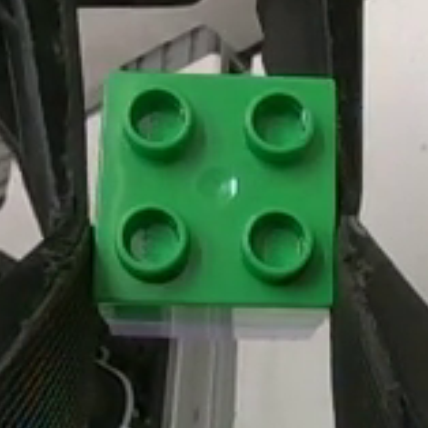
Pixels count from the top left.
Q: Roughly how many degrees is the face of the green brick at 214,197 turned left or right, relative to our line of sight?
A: 0°.
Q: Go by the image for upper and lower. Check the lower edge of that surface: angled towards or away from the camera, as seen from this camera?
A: Towards.
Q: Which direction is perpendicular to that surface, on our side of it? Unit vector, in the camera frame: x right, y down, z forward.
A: x=0.01, y=-0.28, z=-0.96
